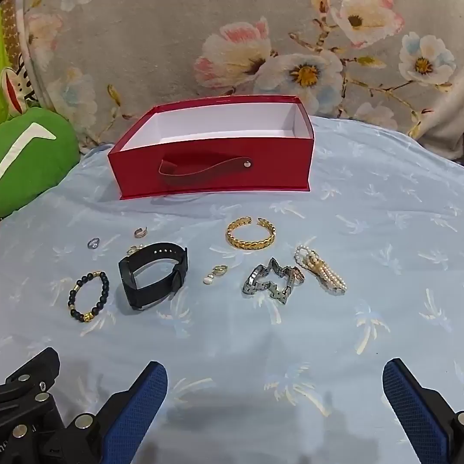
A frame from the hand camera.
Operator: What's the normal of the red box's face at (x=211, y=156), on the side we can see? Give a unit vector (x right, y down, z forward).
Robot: x=-0.07, y=0.69, z=-0.72
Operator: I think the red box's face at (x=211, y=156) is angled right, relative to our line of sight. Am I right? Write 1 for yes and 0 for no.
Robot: 0
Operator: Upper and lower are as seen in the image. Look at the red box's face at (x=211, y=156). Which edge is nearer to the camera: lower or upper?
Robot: Upper
